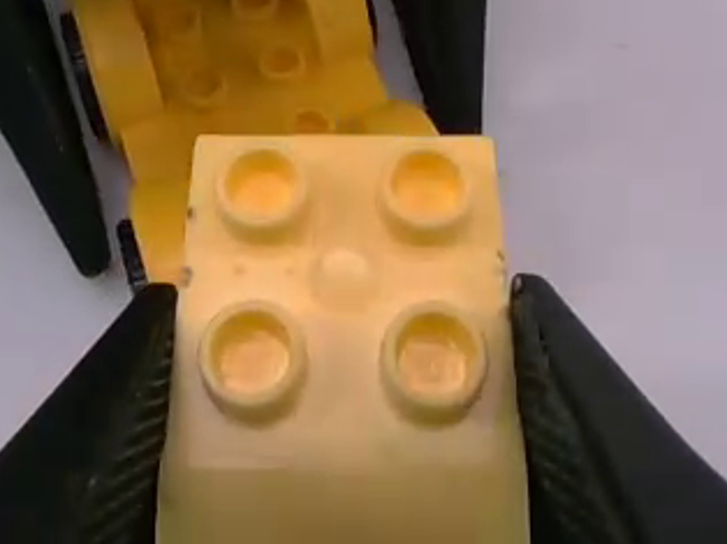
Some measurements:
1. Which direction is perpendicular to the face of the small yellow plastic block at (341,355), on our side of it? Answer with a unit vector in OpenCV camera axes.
x=0.06, y=-0.37, z=-0.93
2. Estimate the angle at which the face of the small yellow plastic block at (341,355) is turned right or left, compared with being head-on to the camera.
2° right
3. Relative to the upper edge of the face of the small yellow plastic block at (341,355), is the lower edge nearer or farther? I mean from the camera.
Nearer
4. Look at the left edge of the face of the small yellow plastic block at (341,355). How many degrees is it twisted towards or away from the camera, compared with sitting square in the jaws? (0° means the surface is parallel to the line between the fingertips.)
2° towards the camera
